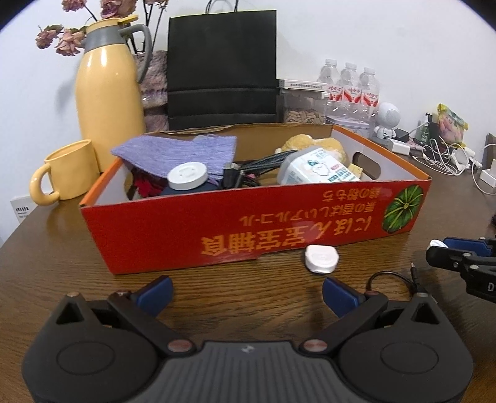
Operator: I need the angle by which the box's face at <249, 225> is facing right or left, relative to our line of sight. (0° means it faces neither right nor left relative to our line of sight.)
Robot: 15° right.
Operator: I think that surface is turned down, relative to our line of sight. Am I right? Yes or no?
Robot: Yes.
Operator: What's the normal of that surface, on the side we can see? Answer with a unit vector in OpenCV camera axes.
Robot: x=0.20, y=0.54, z=-0.82
